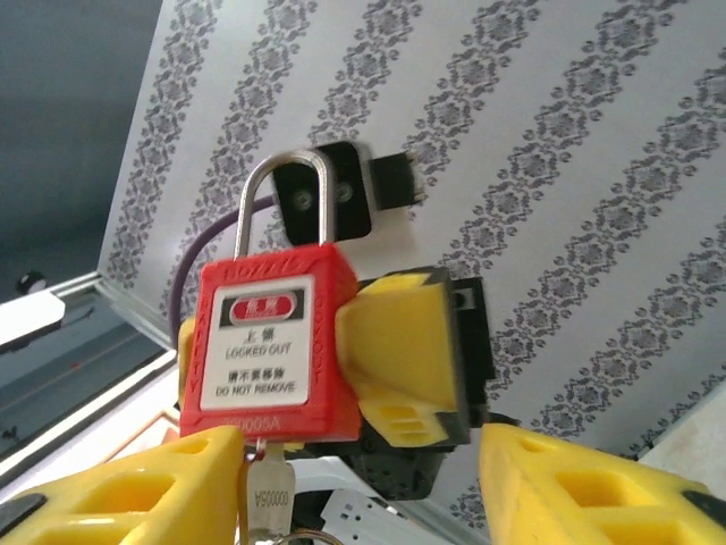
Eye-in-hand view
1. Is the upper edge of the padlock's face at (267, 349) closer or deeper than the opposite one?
Deeper.
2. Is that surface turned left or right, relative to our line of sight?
Left.
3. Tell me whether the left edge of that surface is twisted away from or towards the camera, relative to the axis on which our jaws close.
Away.
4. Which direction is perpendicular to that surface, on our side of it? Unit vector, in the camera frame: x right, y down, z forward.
x=-0.29, y=-0.35, z=-0.89
